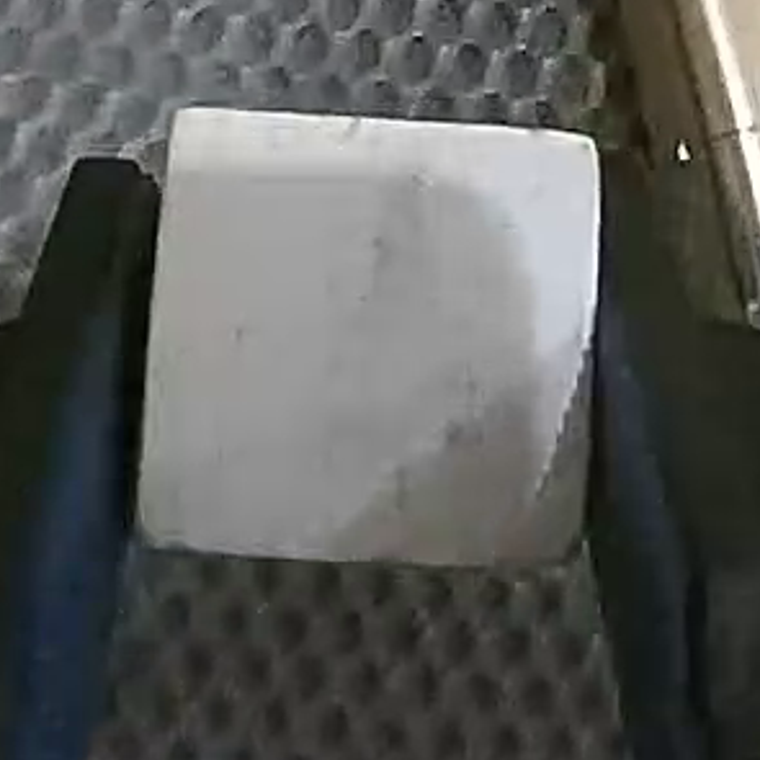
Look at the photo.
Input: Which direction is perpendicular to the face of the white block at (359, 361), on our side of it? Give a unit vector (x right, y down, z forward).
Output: (0.06, 0.04, -1.00)
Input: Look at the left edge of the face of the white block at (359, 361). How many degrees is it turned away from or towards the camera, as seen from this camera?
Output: 2° towards the camera
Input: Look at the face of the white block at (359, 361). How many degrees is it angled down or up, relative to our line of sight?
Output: 2° down
